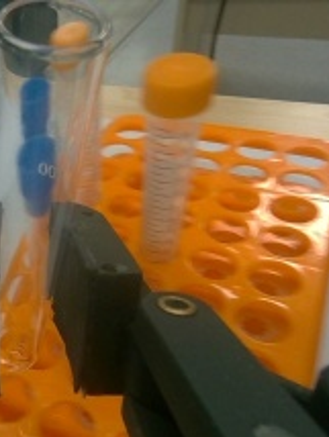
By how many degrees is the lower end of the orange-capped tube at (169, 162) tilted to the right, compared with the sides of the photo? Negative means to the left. -7
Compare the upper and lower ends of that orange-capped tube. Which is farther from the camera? The lower end
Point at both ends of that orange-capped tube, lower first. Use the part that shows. (157, 261) and (181, 53)
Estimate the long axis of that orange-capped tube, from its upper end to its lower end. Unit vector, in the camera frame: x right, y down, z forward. [-0.07, 0.68, 0.73]
